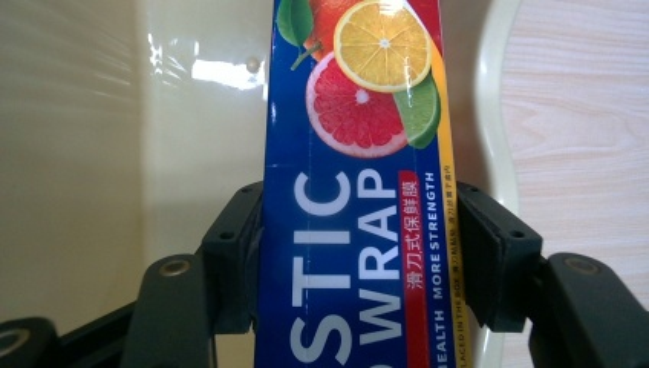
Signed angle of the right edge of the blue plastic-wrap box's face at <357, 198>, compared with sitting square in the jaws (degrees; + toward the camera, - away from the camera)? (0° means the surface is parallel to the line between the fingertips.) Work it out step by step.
Normal (right, down, forward): [0.03, -0.18, -0.98]
Line between the fingertips: [1.00, 0.00, 0.00]
Result: -2
